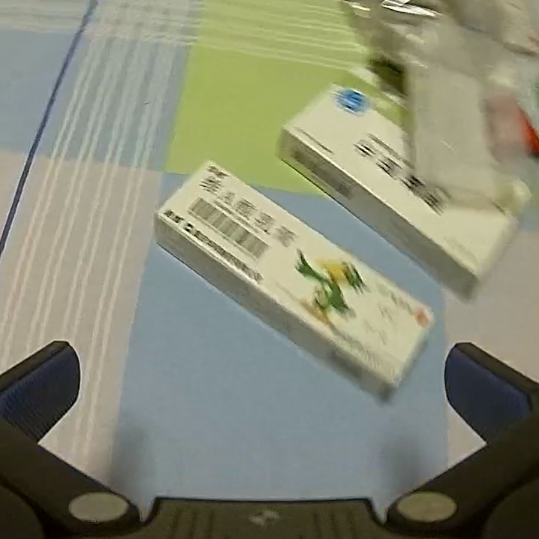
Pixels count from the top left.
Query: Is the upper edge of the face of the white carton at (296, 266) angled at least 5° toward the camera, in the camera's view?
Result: Nope.
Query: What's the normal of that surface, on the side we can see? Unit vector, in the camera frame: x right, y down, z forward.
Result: [0.13, -0.39, -0.91]
